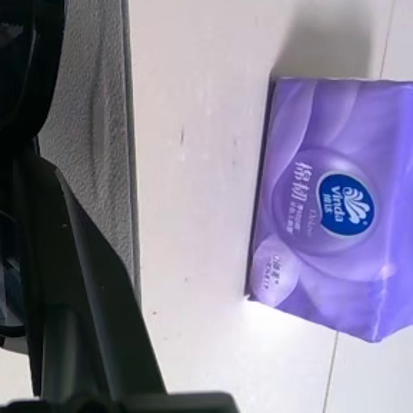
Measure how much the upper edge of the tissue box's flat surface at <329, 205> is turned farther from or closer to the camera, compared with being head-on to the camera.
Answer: Closer to the camera by 2°
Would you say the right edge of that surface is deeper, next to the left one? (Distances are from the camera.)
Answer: Nope
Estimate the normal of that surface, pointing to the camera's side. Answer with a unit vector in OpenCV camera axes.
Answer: (-0.53, 0.04, -0.85)
